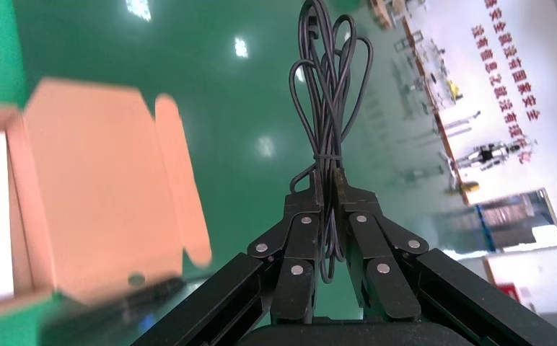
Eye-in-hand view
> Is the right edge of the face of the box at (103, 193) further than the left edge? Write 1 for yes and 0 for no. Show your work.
Normal (right, down, forward): (0.70, -0.24, -0.67)
Result: 1
